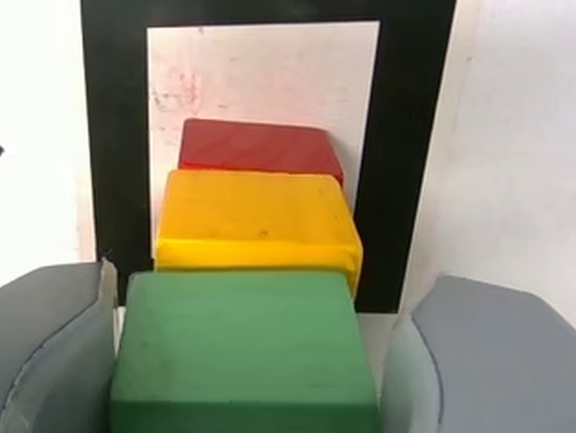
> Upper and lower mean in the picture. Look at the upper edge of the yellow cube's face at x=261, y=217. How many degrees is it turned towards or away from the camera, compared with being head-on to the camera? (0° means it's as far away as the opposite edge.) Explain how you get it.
Normal (right, down, forward): x=0.10, y=-0.91, z=-0.41
Result: 65° away
